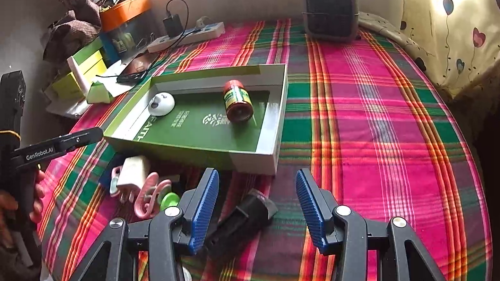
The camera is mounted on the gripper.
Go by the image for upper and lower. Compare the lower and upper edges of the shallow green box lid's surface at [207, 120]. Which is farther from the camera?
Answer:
the upper edge
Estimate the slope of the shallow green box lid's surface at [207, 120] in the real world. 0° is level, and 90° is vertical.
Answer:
1 degree
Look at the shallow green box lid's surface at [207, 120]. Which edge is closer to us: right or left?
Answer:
the right edge
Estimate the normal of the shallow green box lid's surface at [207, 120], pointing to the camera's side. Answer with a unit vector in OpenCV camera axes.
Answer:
(-0.19, -0.62, -0.76)
